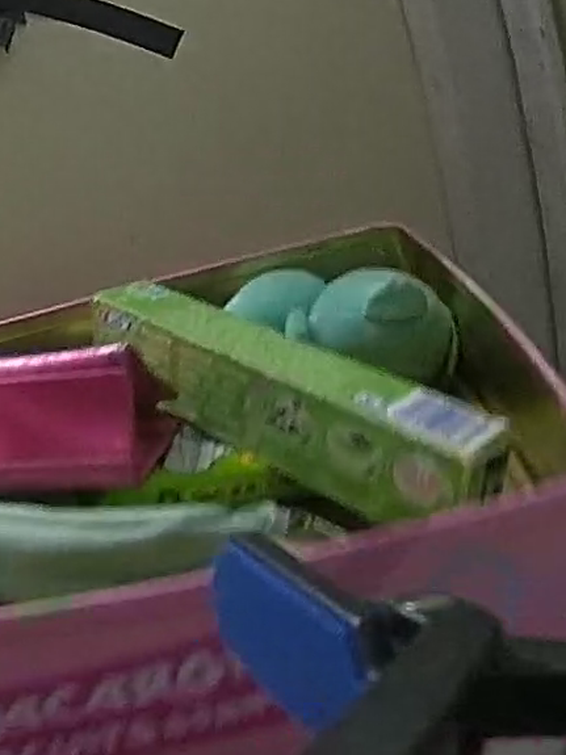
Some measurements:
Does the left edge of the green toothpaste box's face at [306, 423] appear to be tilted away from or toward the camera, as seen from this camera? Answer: away
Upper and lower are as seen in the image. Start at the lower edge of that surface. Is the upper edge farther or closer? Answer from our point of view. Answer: closer
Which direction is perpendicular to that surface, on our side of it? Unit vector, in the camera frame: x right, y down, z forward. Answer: x=-0.66, y=0.24, z=-0.71
